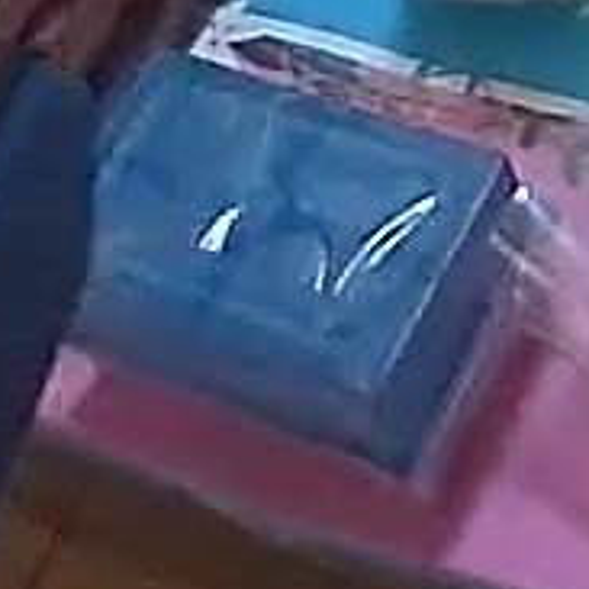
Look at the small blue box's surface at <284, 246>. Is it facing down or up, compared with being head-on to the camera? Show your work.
Normal (right, down, forward): x=-0.26, y=-0.50, z=-0.83
Result: Up.
